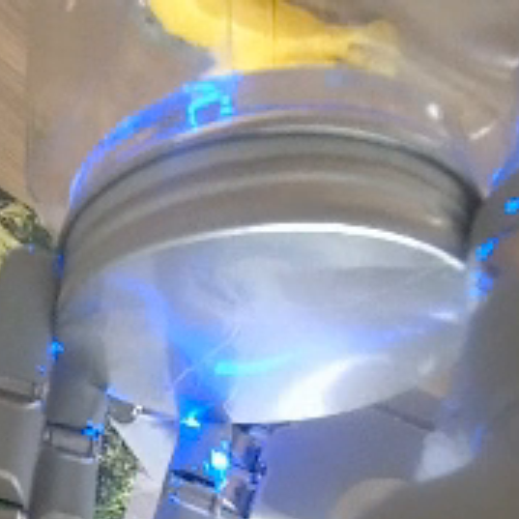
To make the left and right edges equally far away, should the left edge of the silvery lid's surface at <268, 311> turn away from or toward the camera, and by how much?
turn it 3° away from the camera

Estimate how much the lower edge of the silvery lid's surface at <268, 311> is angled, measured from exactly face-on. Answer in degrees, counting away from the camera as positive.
50

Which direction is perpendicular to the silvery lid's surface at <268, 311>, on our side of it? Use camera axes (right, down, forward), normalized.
[0.03, 0.72, -0.69]

